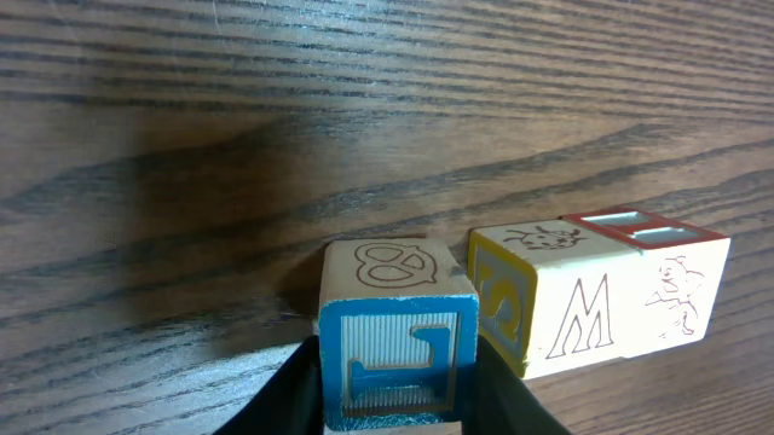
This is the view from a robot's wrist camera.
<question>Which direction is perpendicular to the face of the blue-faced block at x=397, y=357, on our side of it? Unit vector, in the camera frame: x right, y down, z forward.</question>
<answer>x=0.09, y=0.21, z=-0.97</answer>
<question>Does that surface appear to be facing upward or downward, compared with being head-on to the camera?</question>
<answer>Downward.</answer>
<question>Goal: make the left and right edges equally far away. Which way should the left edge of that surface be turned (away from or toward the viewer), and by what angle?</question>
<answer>Turn it away from the viewer by 8 deg.</answer>
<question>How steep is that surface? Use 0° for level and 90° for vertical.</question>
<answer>13 deg.</answer>
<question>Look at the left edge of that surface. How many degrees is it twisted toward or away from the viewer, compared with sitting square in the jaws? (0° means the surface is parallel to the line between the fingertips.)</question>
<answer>Toward the viewer by 6 deg.</answer>
